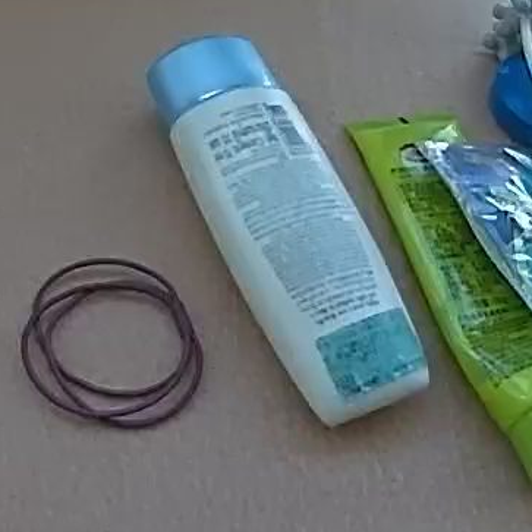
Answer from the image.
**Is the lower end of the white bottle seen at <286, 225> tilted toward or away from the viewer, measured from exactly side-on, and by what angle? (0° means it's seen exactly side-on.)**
28 degrees toward the viewer

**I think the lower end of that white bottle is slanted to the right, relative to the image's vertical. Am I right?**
yes

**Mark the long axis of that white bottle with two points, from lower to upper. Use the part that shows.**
<379, 412> and <190, 39>

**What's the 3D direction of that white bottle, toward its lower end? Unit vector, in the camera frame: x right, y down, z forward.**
x=0.39, y=0.82, z=-0.42

